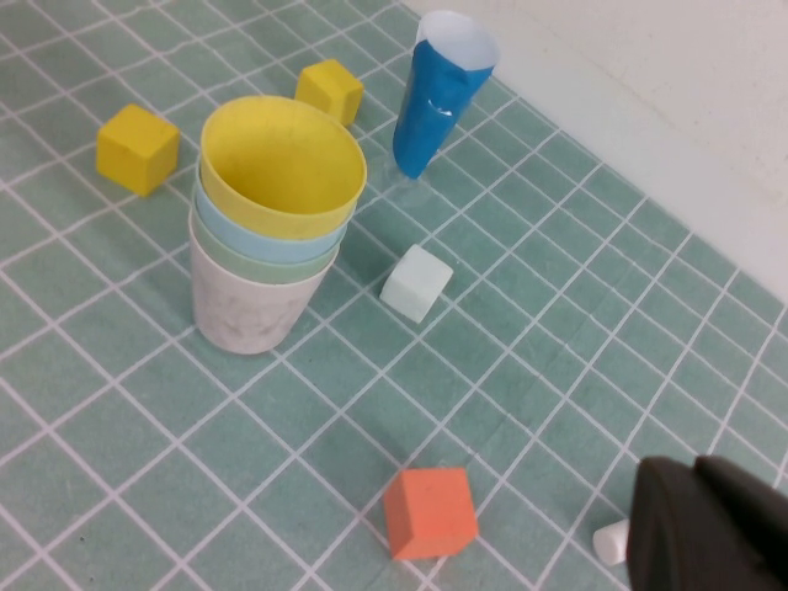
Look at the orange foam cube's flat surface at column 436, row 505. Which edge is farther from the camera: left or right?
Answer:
right
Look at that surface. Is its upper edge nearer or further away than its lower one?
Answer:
further away
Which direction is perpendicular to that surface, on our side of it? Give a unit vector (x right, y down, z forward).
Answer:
x=0.33, y=-0.53, z=-0.78
